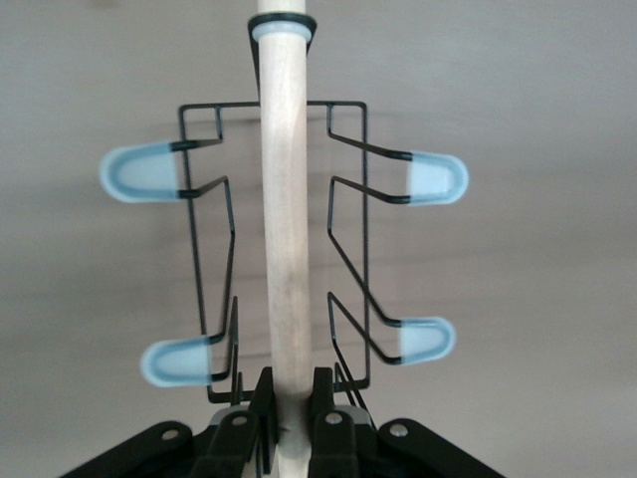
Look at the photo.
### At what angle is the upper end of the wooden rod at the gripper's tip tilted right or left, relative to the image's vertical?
2 deg left

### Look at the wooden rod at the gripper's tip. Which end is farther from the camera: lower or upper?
lower

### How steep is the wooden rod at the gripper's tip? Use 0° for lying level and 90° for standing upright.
7 deg

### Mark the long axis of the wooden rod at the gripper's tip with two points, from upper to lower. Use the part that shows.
(282, 32) and (294, 477)

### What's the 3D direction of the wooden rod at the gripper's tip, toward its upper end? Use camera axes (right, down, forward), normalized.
x=-0.01, y=-0.98, z=-0.18

